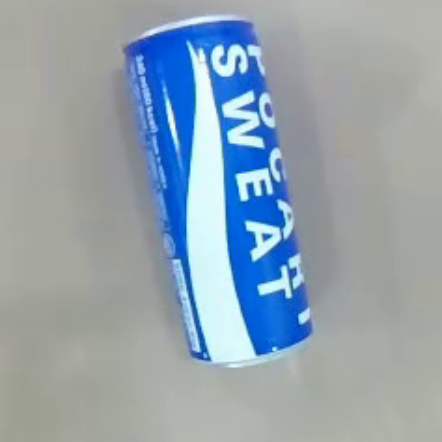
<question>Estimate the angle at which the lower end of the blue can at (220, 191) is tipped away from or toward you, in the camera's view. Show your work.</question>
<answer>Ends: lower (255, 362); upper (186, 20)
Axis, upper to lower (right, down, forward): (0.20, 0.98, 0.05)
Result: 0°</answer>
